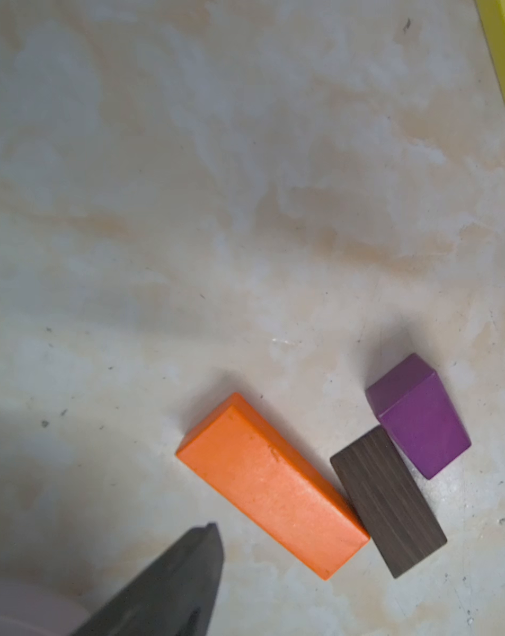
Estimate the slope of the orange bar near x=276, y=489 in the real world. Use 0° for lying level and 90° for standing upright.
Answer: 1 degree
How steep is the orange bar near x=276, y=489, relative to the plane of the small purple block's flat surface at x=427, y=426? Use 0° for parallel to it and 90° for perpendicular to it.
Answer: 21 degrees
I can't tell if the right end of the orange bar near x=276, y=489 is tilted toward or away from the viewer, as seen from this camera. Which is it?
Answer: Away
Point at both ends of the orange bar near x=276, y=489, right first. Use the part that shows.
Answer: x=352, y=565 and x=203, y=417
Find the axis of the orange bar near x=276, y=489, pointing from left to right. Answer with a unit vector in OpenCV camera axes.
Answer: x=0.64, y=0.76, z=0.11
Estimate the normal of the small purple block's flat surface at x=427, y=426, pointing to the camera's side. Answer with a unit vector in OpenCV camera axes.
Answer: x=0.15, y=0.47, z=-0.87
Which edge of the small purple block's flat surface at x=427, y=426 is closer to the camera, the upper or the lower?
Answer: The upper edge
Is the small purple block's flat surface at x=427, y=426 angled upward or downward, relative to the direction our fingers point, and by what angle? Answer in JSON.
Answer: {"direction": "down", "degrees": 8}
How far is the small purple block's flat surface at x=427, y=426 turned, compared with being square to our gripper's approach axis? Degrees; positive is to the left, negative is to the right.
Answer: -25
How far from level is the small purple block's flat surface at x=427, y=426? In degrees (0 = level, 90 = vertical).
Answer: 22 degrees
